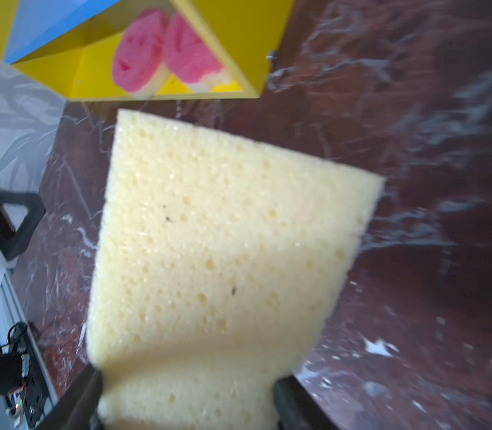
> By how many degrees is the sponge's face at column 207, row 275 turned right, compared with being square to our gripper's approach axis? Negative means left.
-4
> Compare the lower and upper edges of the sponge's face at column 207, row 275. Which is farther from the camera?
the lower edge
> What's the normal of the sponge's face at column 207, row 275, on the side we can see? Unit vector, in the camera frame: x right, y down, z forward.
x=0.19, y=0.18, z=-0.97
